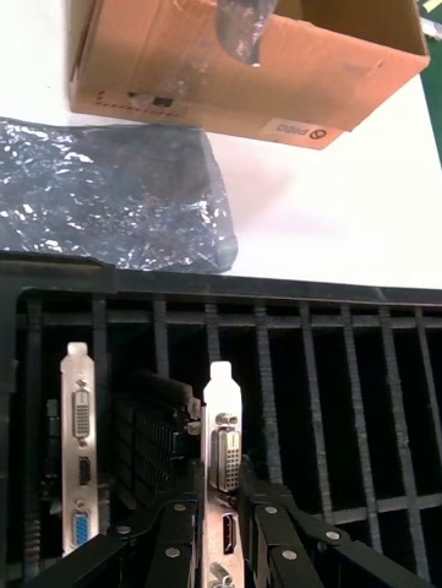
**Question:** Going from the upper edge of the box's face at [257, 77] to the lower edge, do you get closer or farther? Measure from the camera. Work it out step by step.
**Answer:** Normal (right, down, forward): (0.08, 0.97, -0.21)
Result: Farther

